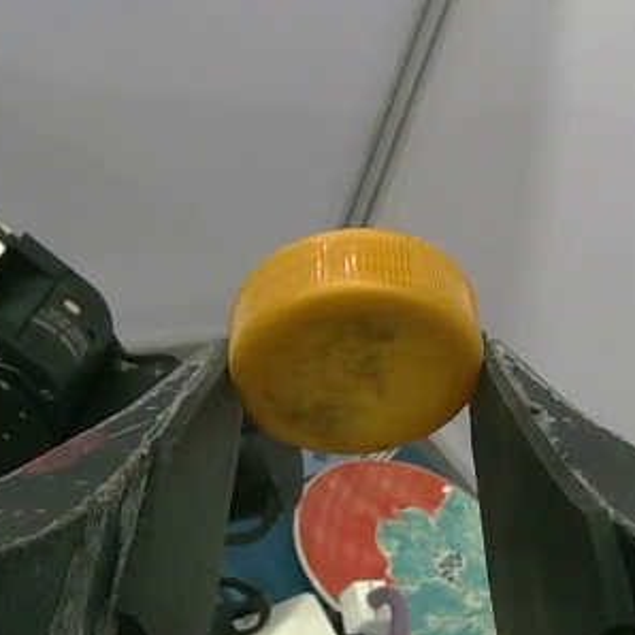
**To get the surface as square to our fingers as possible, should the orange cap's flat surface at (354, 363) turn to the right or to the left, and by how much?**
turn it left by 2°

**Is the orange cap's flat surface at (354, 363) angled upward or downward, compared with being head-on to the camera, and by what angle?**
down by 43°

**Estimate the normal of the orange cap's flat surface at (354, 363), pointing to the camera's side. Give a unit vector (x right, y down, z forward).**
(-0.02, 0.64, -0.77)

